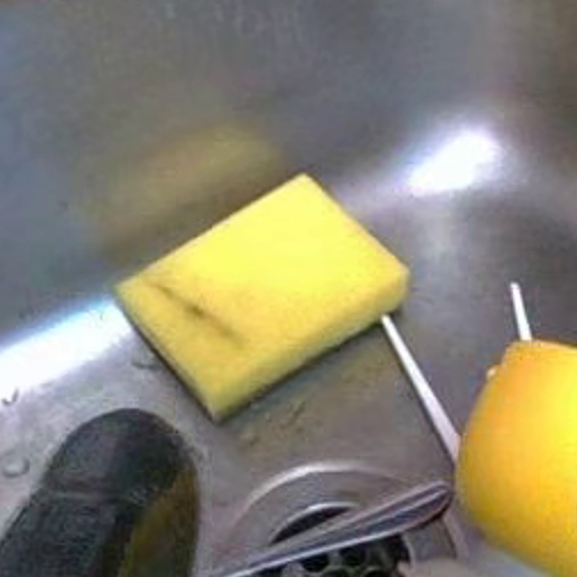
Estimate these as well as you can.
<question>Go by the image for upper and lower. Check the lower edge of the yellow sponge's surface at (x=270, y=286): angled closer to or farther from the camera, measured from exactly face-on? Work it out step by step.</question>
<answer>Normal (right, down, forward): x=-0.06, y=-0.51, z=-0.86
Result: closer</answer>
